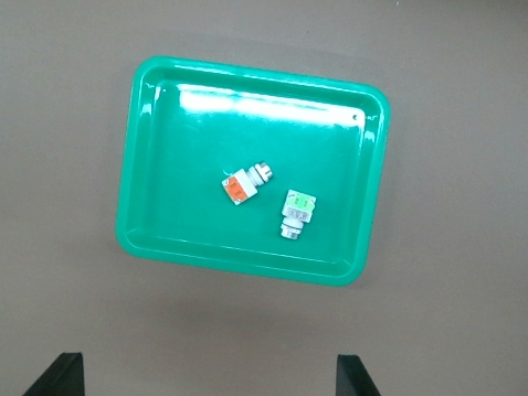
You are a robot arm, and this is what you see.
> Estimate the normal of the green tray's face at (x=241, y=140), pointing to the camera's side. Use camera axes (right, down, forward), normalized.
x=0.03, y=0.08, z=-1.00
